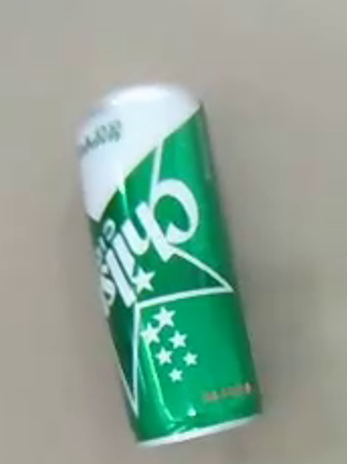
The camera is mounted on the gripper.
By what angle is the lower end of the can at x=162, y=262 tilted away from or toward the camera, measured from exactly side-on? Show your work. Ends: lower x=201, y=436; upper x=129, y=87
Axis, upper to lower (right, down, forward): x=0.21, y=0.96, z=-0.20
Result: 10 degrees toward the camera.
